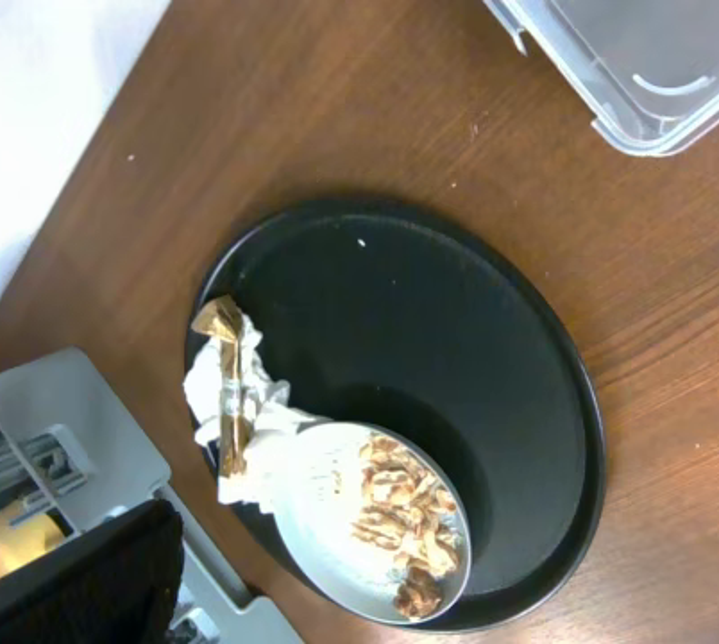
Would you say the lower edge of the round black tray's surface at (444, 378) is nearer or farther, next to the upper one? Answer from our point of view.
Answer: Farther.
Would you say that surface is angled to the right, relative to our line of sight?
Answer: Nope.
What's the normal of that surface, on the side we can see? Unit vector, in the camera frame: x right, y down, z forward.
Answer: [-0.52, 0.28, -0.81]
